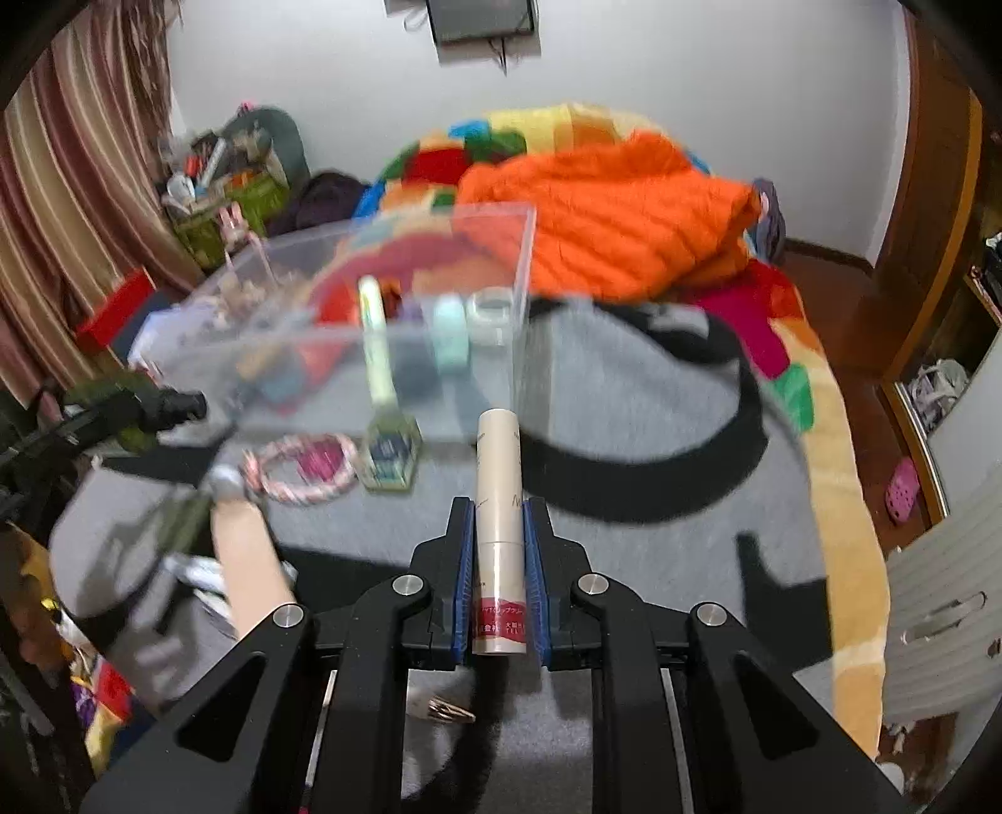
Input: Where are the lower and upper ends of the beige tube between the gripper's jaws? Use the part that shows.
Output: (501,655) and (498,409)
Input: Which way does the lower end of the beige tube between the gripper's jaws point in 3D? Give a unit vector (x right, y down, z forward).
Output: (0.02, 0.72, -0.69)
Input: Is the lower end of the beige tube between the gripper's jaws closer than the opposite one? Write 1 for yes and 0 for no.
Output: 1
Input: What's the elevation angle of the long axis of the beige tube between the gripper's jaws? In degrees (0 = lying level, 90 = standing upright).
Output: 0 degrees.
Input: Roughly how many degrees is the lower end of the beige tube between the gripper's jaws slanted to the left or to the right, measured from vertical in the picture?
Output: 1 degree right.
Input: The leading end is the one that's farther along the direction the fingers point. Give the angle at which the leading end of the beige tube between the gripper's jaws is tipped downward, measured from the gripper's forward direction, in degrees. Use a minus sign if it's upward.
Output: -32
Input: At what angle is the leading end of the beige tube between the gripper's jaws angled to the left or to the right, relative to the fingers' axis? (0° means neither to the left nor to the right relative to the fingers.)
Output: 0 degrees.
